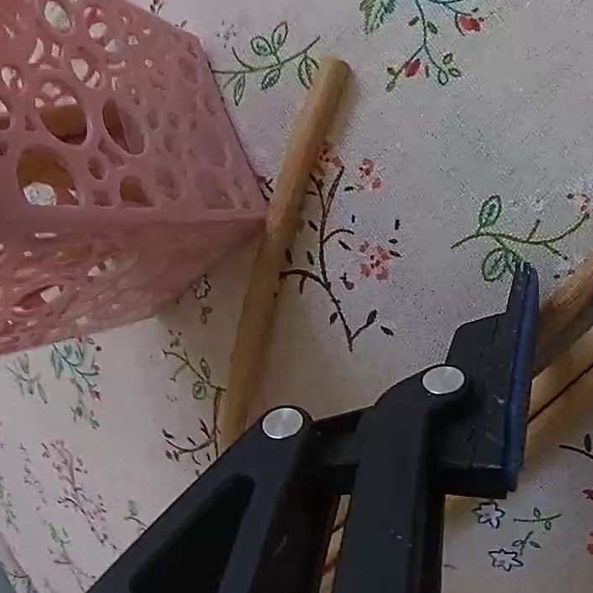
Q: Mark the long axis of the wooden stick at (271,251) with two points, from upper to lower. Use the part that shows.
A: (338,59) and (232,450)
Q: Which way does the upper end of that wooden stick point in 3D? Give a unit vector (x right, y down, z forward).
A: [0.28, -0.91, -0.31]
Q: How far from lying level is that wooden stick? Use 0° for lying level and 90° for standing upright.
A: 0 degrees
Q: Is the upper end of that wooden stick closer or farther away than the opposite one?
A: closer
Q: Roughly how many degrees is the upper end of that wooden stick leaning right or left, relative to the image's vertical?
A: 15 degrees right
